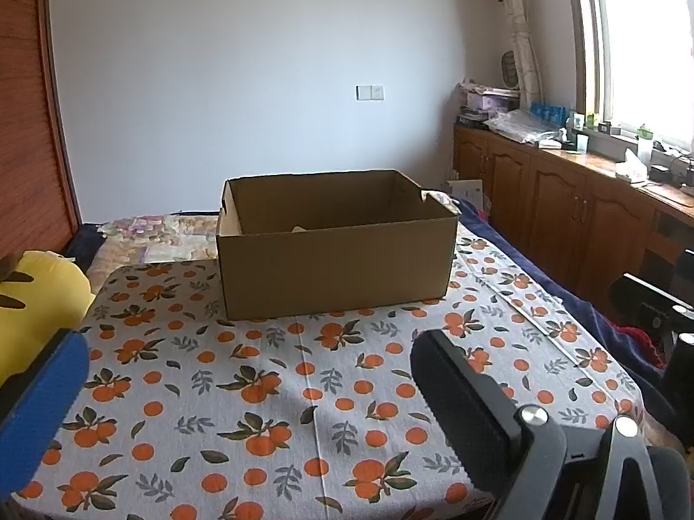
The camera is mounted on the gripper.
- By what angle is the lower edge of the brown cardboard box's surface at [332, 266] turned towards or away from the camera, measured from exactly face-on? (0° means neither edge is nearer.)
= away from the camera by 32°
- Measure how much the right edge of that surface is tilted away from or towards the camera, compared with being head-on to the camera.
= away from the camera by 14°
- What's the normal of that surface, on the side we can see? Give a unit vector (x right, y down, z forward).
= [0.25, 0.50, -0.83]
